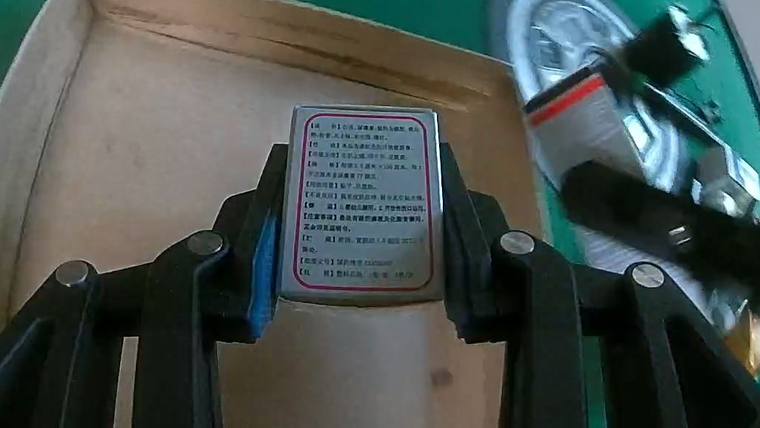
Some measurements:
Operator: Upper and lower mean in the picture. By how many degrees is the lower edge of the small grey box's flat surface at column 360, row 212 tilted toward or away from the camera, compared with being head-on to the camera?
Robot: toward by 17 deg
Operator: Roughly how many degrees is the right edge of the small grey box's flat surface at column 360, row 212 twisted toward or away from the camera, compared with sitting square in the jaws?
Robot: toward by 2 deg
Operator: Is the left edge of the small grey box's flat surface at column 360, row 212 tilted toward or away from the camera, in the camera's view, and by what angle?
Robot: 0 deg
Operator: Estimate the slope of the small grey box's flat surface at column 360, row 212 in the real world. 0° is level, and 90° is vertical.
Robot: 22 deg
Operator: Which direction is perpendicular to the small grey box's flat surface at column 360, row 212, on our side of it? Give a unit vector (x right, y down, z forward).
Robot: [0.04, -0.28, -0.96]
